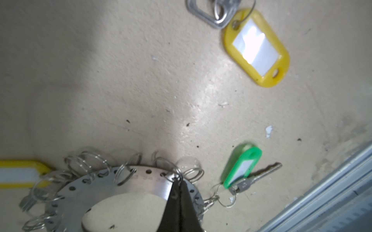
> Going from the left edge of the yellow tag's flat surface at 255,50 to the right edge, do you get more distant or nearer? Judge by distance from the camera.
More distant.
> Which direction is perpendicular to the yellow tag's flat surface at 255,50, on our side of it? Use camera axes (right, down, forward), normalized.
[0.21, 0.43, -0.88]
